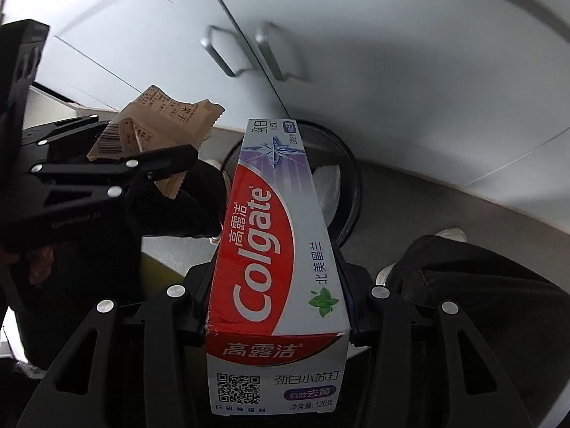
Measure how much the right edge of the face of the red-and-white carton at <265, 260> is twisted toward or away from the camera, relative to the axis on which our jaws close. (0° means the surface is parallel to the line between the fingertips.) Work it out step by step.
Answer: Normal (right, down, forward): [0.13, -0.75, -0.65]
Line between the fingertips: [1.00, 0.00, 0.04]
Result: away from the camera by 6°
